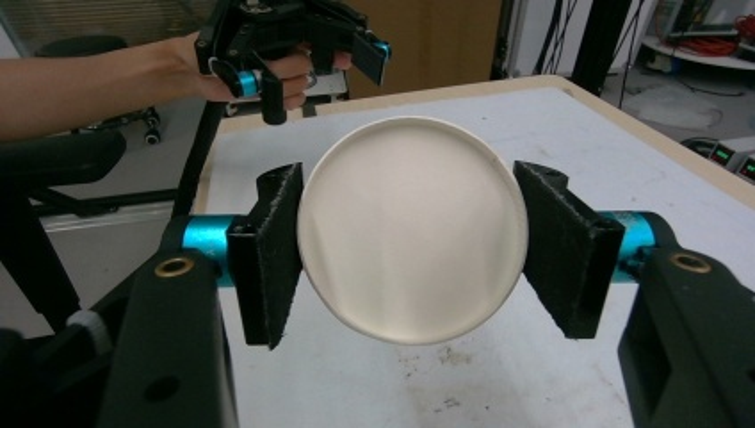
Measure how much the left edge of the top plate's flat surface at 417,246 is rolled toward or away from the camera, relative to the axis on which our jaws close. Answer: 4° away.
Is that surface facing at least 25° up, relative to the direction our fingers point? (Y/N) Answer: N
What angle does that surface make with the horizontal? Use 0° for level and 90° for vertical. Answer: 52°.
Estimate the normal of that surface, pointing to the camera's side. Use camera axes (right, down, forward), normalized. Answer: [-0.07, 0.03, -1.00]
